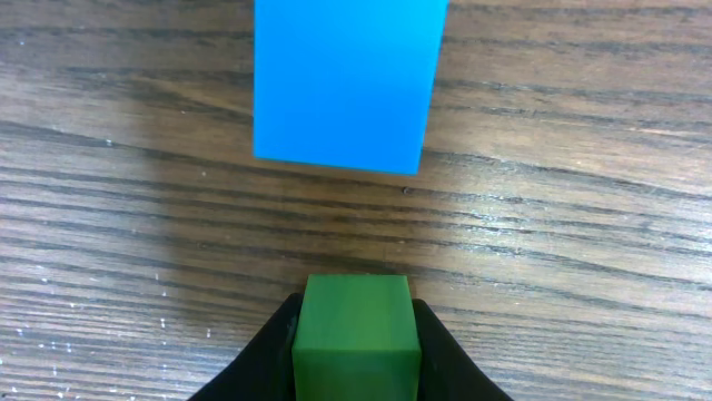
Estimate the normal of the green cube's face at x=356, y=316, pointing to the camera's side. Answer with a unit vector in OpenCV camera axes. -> x=0.03, y=-0.88, z=-0.47
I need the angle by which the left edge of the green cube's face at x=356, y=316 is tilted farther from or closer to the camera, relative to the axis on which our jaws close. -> 1° closer to the camera
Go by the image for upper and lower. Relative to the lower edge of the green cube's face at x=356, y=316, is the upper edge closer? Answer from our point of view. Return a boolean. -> false
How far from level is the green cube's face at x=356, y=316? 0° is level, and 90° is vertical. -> 83°
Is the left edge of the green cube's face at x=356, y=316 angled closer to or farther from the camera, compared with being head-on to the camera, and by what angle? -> 3° closer to the camera
